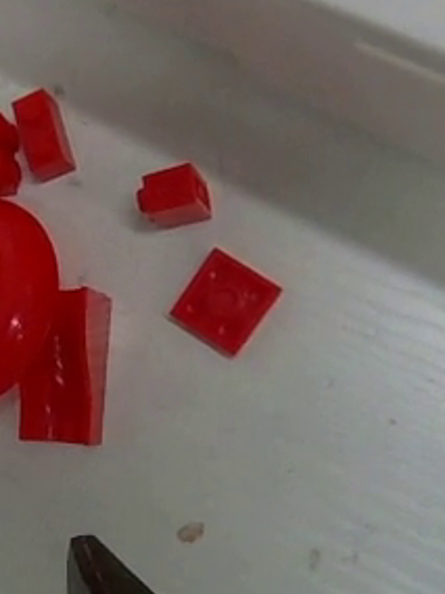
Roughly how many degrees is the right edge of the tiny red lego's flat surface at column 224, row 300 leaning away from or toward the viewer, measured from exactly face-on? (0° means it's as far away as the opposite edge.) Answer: toward the viewer by 7 deg
